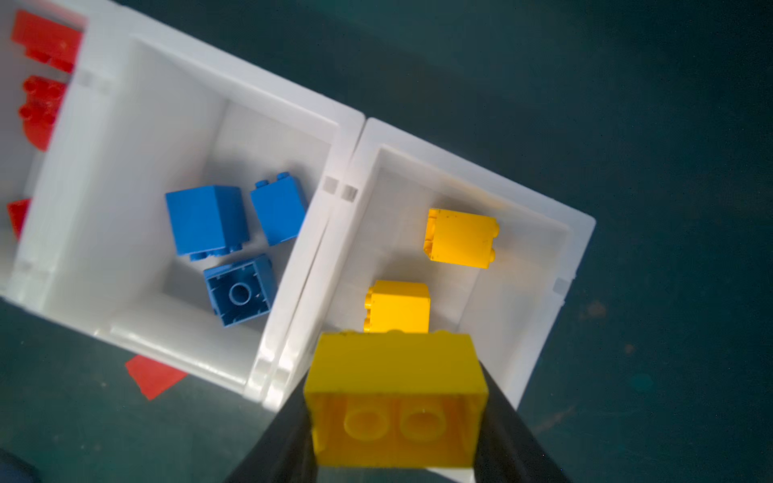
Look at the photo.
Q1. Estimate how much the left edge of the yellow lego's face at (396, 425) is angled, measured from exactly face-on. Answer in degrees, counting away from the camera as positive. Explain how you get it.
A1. Normal (right, down, forward): (0.01, 0.23, -0.97)
Result: -4

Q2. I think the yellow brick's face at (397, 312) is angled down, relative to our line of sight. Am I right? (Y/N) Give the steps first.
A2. Normal (right, down, forward): (0.03, 0.12, -0.99)
Result: Y

